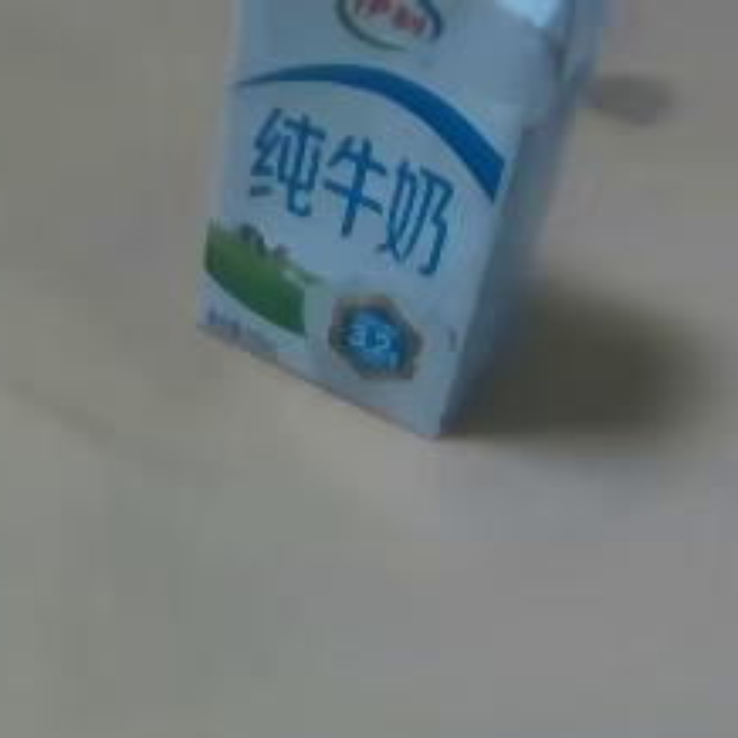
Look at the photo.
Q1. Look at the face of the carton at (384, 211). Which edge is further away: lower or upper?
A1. the lower edge

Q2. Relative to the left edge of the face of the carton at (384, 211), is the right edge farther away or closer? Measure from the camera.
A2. closer

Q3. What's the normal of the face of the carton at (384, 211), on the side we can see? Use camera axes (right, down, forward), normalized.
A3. [-0.47, 0.56, -0.68]

